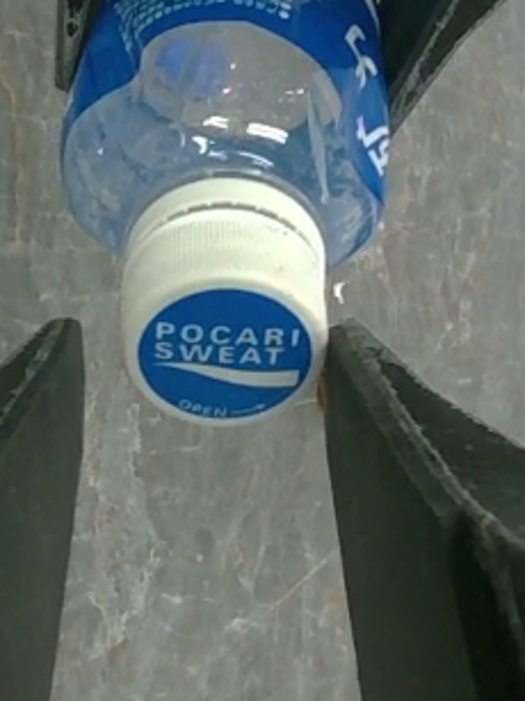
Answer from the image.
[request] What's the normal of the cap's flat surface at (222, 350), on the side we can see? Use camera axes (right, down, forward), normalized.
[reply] x=-0.01, y=0.52, z=-0.85
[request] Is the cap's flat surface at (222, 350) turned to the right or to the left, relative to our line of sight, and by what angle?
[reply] left by 3 deg
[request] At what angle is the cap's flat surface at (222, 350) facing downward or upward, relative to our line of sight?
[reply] down by 32 deg
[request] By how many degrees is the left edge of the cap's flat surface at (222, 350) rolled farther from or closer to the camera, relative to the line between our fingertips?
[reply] farther by 3 deg
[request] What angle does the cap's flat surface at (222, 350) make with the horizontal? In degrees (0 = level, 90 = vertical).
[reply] 49 deg
